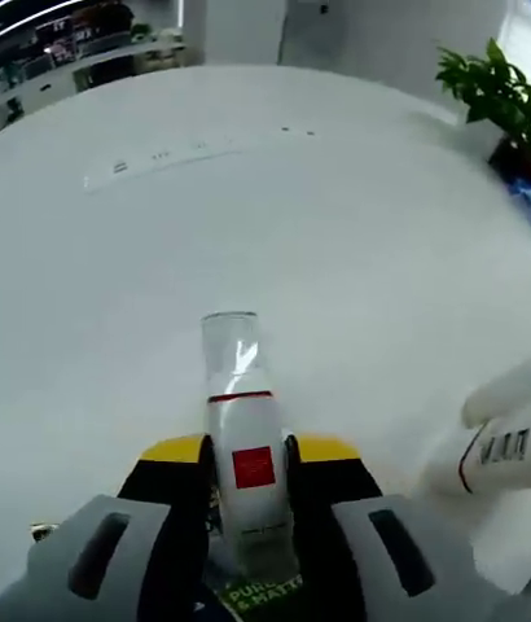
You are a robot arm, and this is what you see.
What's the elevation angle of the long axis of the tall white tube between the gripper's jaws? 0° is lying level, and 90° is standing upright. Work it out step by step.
Ends: upper <228, 312>; lower <265, 582>
Axis, lower to upper (right, down, forward): (-0.17, -0.80, 0.58)
Up: (0.14, -0.49, -0.86)
Result: 8 deg
